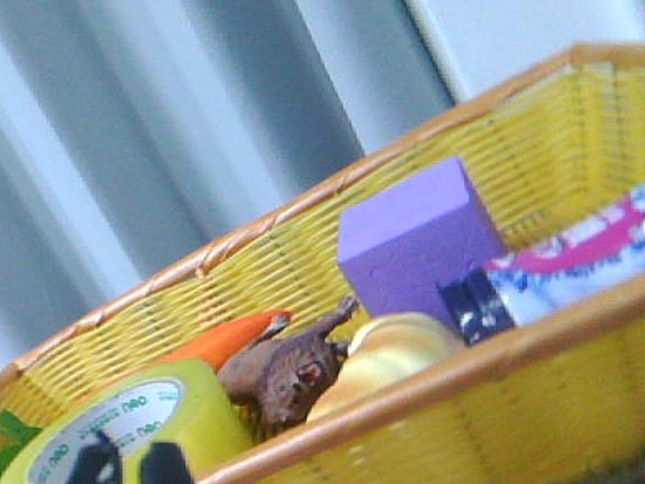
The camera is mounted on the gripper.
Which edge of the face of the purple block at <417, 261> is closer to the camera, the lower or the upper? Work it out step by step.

Normal (right, down, forward): (-0.07, 0.33, -0.94)
Result: The upper edge

